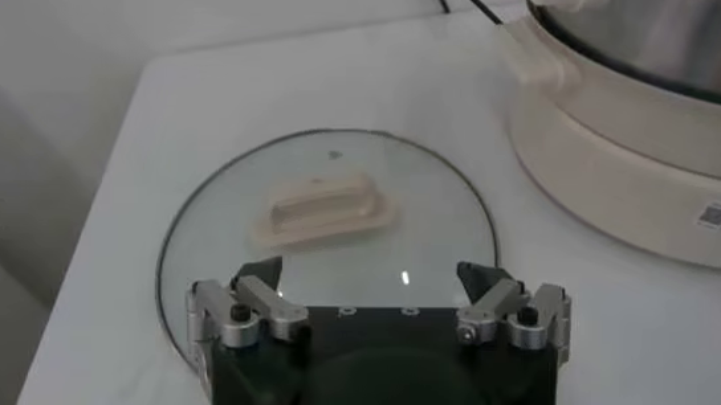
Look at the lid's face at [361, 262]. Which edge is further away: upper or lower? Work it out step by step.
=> Normal (right, down, forward): (-0.04, -0.62, -0.78)
Result: The upper edge
